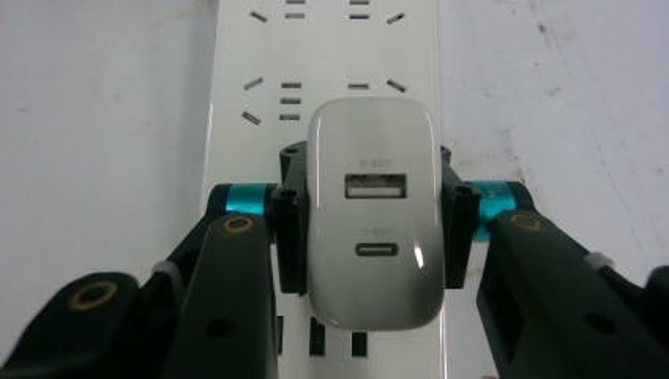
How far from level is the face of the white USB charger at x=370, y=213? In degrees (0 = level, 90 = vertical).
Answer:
2 degrees
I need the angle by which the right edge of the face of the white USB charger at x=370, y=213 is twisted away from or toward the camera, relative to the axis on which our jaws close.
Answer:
3 degrees toward the camera
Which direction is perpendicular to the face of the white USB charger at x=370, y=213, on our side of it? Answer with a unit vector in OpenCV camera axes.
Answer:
x=-0.04, y=-0.16, z=-0.99
